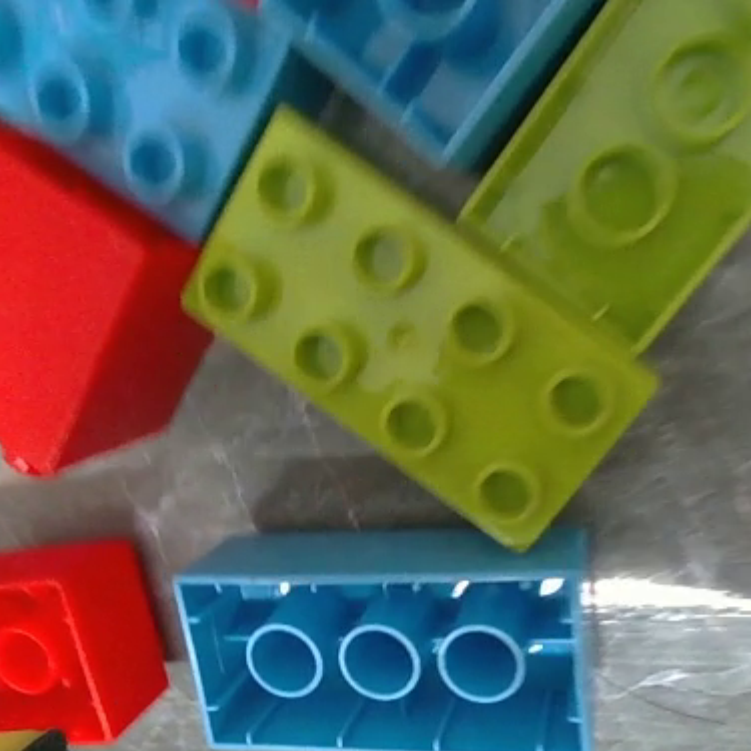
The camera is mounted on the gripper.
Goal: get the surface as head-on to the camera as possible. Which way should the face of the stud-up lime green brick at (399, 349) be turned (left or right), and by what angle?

Turn it 16° right

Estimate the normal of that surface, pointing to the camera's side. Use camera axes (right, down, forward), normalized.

[-0.31, 0.14, -0.94]

